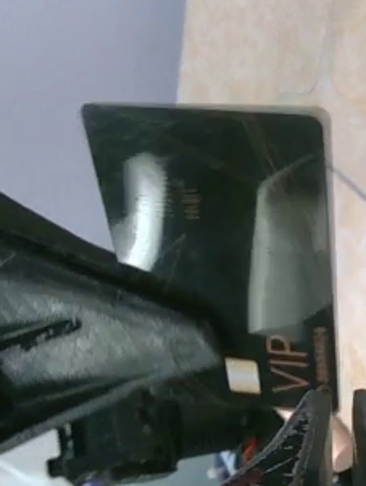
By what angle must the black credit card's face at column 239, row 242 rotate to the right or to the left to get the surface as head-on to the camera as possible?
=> Turn it right by 21°
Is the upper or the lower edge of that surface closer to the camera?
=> Upper
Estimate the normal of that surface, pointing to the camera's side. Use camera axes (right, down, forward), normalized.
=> x=-0.36, y=0.51, z=-0.78
